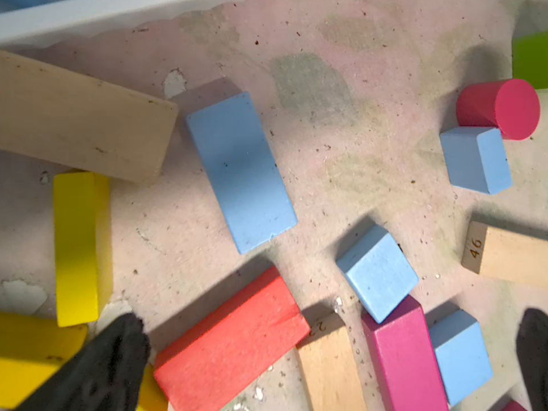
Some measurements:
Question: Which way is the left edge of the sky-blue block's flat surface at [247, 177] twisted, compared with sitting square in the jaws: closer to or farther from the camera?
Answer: closer

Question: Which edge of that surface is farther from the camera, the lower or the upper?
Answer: lower

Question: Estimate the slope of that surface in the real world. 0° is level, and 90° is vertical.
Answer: 1°

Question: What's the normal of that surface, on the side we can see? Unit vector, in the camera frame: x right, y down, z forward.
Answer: (0.19, 0.20, -0.96)

